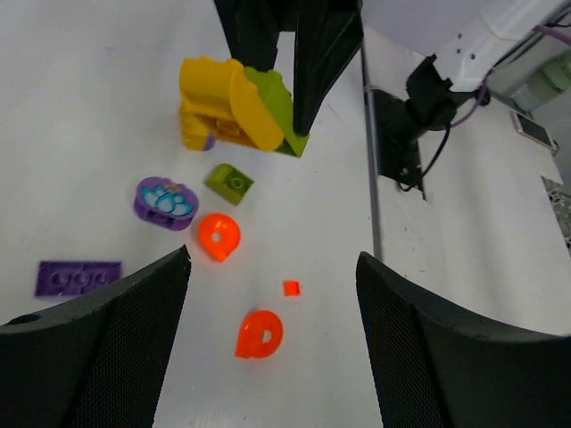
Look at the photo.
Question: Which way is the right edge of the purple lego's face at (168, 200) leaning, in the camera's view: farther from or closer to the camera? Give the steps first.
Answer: Normal (right, down, forward): (0.43, -0.43, -0.79)
Result: farther

